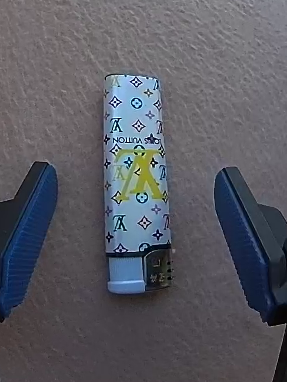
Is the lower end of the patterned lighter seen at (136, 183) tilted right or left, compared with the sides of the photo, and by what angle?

3 deg right

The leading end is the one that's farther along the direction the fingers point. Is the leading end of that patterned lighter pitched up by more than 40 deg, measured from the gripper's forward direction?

yes

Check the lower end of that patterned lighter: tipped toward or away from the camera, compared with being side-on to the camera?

toward the camera

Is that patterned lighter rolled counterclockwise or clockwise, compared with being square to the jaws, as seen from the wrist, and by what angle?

4 deg counterclockwise

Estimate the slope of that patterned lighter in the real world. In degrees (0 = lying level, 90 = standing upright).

0 deg

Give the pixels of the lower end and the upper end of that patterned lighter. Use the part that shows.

(142, 292) and (130, 73)

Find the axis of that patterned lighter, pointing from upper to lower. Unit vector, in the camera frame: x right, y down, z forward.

(0.06, 0.99, -0.14)

